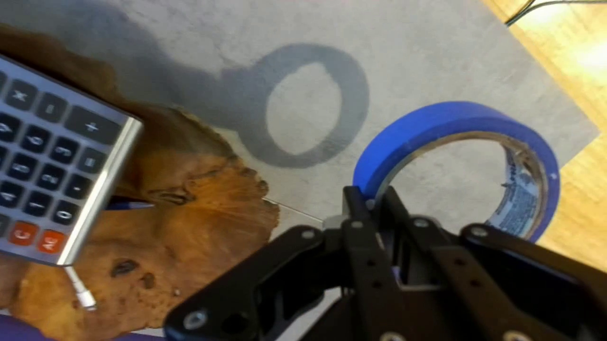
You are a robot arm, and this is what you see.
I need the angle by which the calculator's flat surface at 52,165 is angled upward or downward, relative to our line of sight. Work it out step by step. Normal (right, down, forward): (0.39, 0.27, -0.88)
Result: down by 15°
